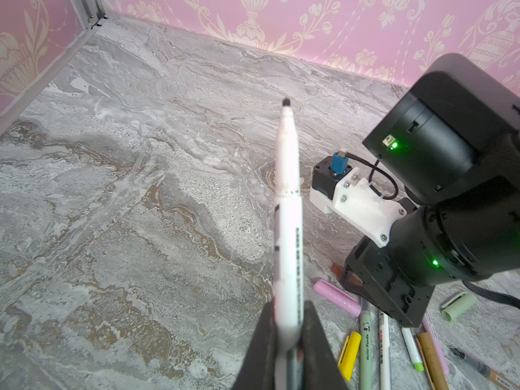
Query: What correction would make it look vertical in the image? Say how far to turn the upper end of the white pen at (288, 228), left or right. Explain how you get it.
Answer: Ends: upper (286, 98); lower (290, 389)
Result: turn it right by 1 deg
